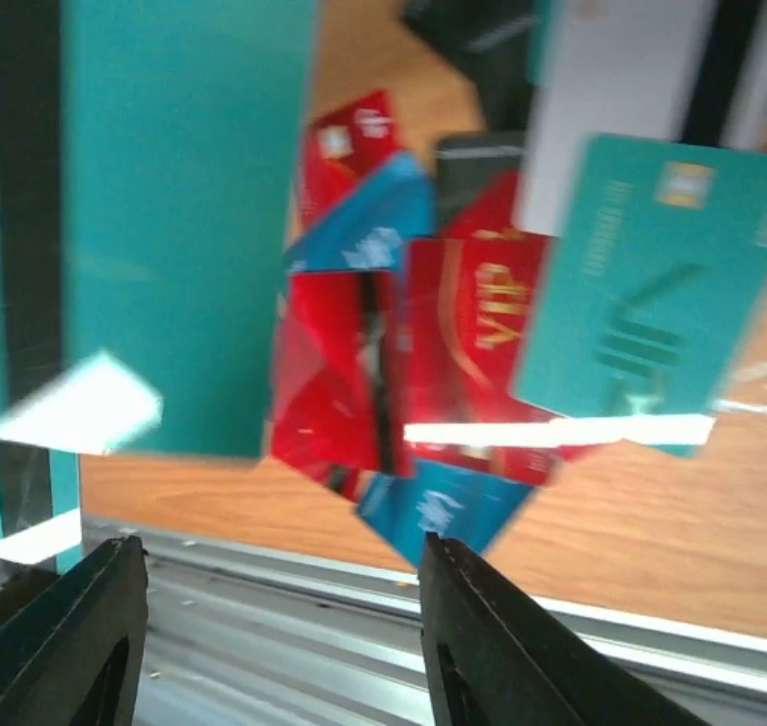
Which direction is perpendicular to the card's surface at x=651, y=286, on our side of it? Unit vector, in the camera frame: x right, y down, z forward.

(-0.50, 0.27, -0.82)

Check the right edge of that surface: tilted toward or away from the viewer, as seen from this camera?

Toward.

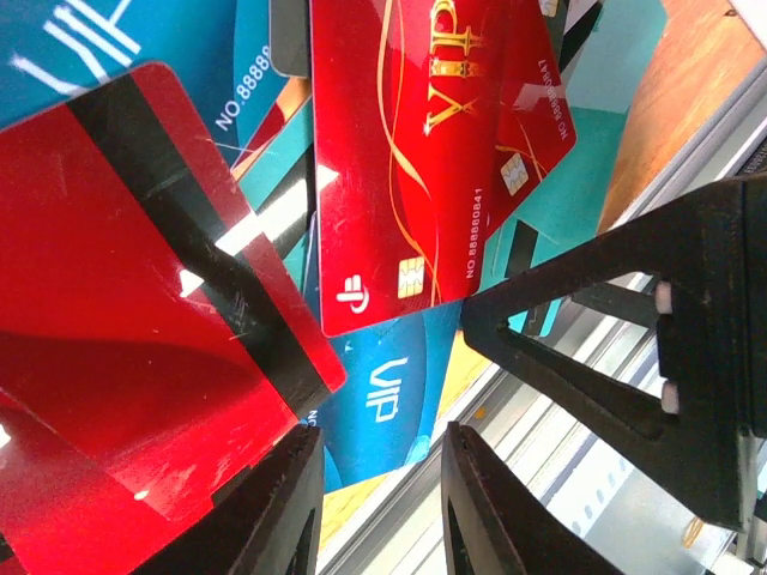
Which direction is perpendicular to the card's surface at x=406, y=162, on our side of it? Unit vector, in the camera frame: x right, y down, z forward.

(0.56, 0.33, -0.76)

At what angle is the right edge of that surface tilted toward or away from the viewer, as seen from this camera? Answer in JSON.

{"direction": "away", "degrees": 37}

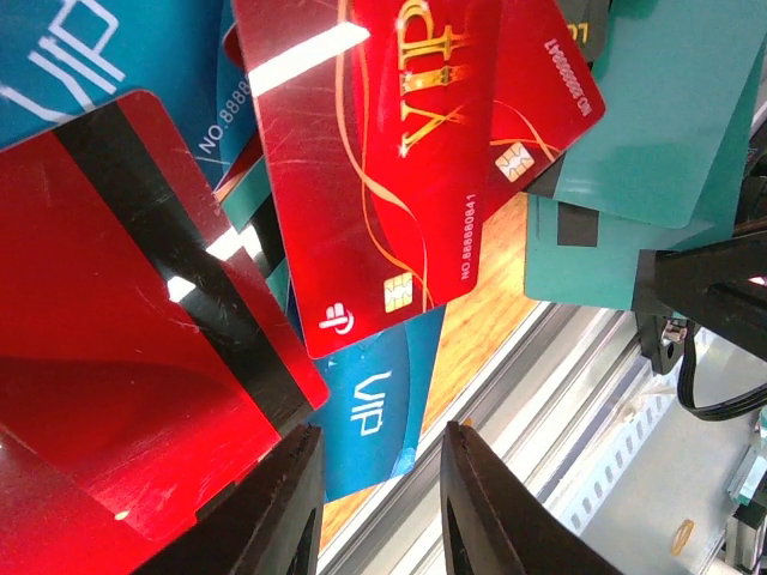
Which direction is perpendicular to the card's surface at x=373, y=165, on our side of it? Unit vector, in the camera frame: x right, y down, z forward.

(0.47, 0.51, -0.72)

